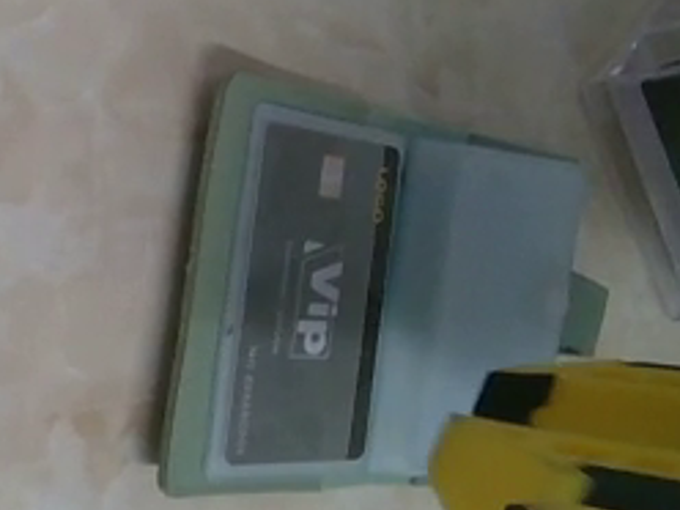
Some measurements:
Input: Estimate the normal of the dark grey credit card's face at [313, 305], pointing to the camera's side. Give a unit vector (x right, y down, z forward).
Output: x=0.76, y=0.11, z=-0.64
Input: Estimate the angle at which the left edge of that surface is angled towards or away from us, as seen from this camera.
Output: Towards by 49°.
